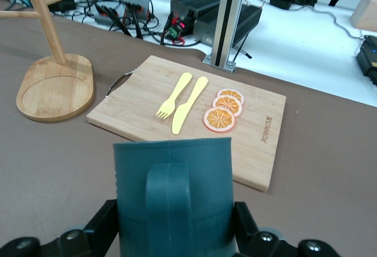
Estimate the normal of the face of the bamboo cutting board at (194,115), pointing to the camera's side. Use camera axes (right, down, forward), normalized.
[0.08, -0.67, -0.74]
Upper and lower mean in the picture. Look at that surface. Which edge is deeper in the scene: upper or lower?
upper
